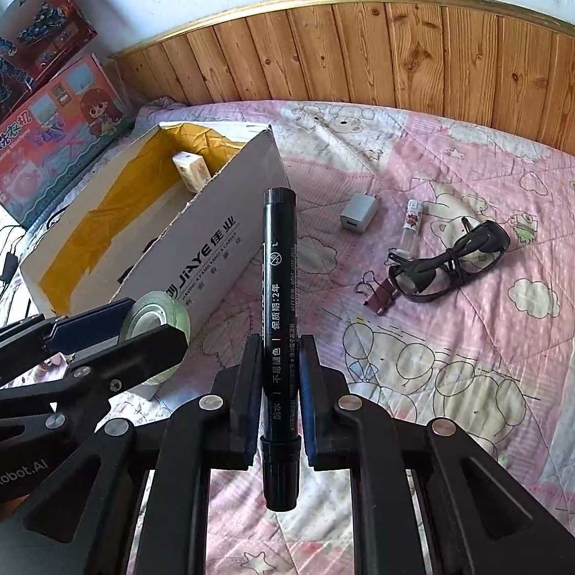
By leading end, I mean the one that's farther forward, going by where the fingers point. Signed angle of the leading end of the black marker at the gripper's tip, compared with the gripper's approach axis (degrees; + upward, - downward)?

61

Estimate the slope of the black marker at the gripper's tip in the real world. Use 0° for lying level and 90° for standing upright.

22°

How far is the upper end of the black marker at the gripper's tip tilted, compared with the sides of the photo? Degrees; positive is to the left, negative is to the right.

0

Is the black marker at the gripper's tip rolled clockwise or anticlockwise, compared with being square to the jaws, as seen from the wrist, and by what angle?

0°

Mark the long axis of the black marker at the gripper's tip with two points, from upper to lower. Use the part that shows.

(280, 188) and (280, 511)

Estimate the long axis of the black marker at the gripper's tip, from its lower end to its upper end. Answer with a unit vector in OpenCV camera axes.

x=-0.01, y=-0.99, z=0.16

